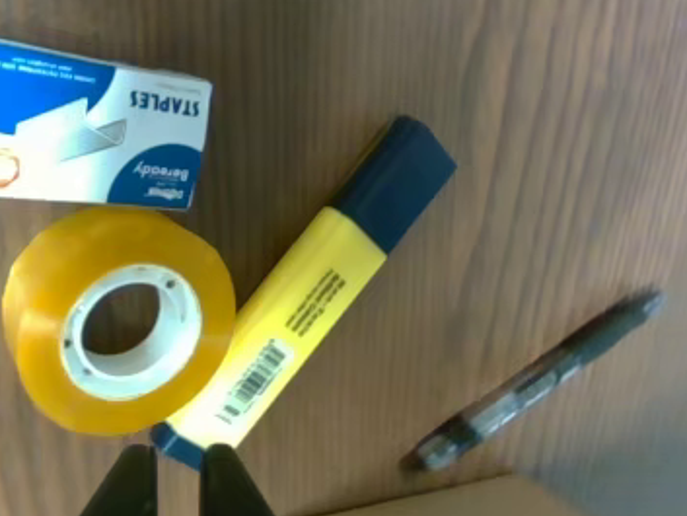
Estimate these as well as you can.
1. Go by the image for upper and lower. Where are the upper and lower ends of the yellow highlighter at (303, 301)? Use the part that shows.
(430, 129) and (180, 466)
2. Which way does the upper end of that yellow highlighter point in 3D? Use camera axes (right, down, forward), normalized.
x=0.58, y=-0.80, z=0.14
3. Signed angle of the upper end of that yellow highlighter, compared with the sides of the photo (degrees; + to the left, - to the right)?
-37
